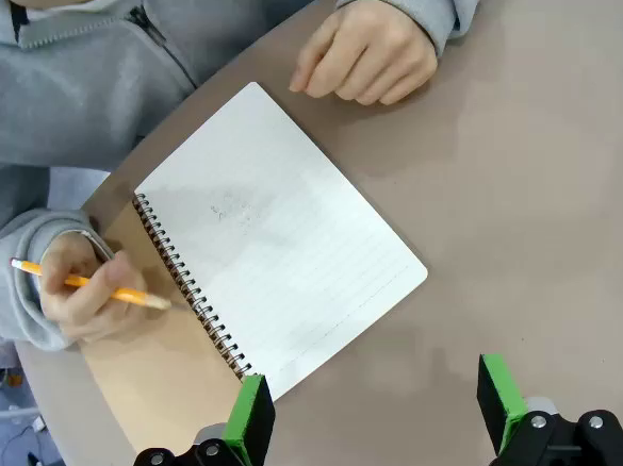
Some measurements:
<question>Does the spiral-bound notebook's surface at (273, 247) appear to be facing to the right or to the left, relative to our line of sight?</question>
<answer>to the left</answer>
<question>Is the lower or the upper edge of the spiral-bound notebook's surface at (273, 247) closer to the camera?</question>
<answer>the lower edge</answer>
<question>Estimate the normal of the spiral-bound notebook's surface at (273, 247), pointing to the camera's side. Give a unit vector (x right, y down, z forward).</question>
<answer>(-0.27, -0.20, -0.94)</answer>
